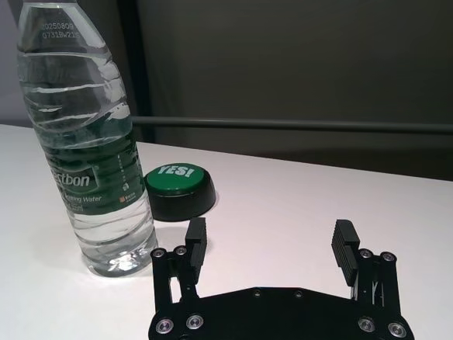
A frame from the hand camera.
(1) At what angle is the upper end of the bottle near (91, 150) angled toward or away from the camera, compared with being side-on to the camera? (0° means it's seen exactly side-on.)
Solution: 24° toward the camera
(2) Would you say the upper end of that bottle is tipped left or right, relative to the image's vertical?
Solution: left
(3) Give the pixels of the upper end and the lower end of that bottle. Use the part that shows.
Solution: (45, 0) and (128, 273)
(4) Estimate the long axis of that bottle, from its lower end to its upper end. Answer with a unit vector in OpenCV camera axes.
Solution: [-0.05, -0.89, -0.46]
